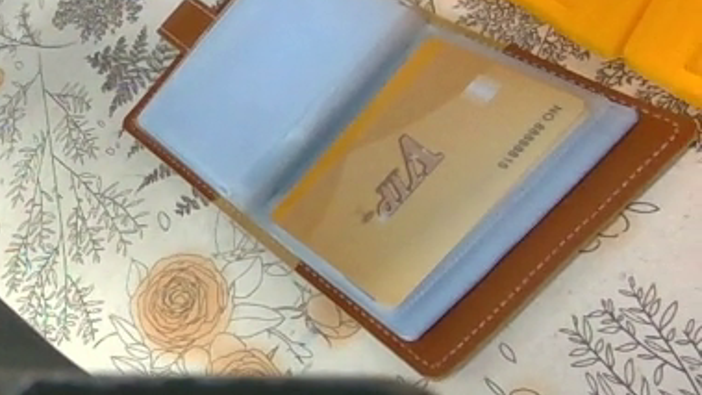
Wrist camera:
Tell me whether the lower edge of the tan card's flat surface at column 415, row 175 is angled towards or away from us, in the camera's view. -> Towards us.
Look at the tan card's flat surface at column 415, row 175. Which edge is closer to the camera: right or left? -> The right edge.
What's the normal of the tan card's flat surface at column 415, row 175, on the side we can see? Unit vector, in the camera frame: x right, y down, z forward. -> (-0.27, -0.38, -0.89)
